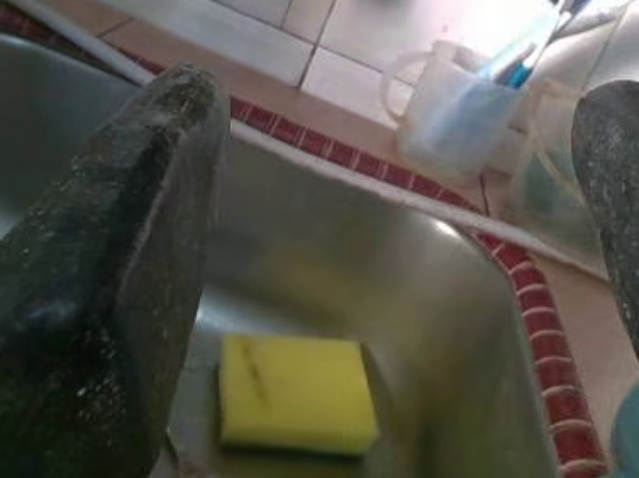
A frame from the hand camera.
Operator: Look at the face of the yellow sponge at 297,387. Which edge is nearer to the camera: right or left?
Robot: Left
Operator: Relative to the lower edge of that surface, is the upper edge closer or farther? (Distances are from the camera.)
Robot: Farther
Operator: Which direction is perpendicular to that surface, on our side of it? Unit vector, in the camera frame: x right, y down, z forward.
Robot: [0.26, -0.66, -0.71]
